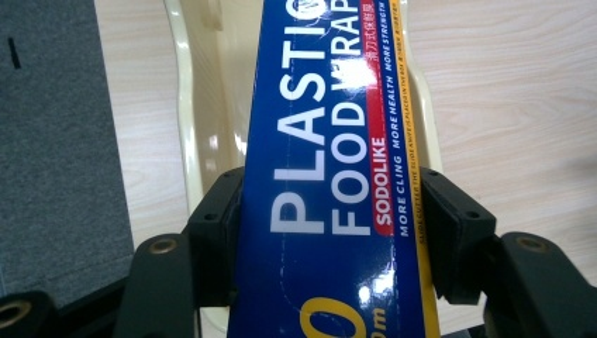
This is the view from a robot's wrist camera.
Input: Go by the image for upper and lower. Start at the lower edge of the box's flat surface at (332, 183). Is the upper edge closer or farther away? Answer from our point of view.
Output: farther away
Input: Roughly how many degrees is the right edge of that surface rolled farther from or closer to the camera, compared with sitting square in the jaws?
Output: closer by 1 degree
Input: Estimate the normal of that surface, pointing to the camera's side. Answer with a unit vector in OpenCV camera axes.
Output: (-0.03, -0.38, -0.92)
